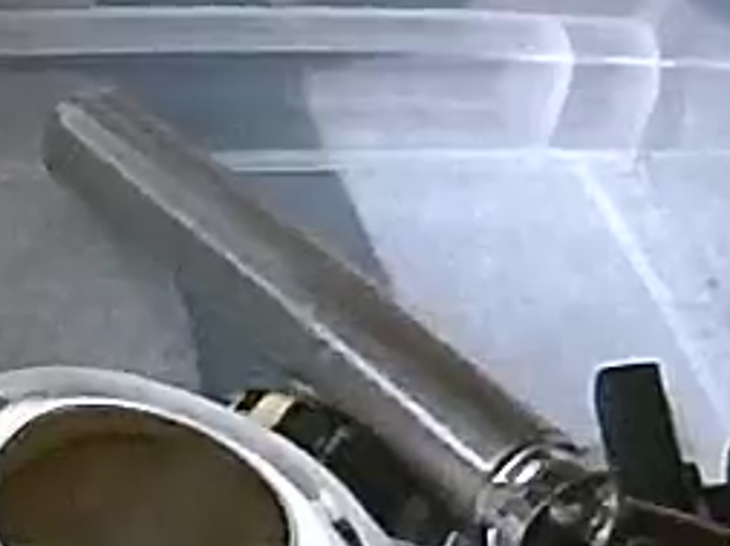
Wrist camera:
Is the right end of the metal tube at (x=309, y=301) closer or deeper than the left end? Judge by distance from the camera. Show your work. Ends: right (x=552, y=505); left (x=60, y=105)
Axis, left to right (right, down, forward): (0.65, 0.51, -0.56)
Result: Closer
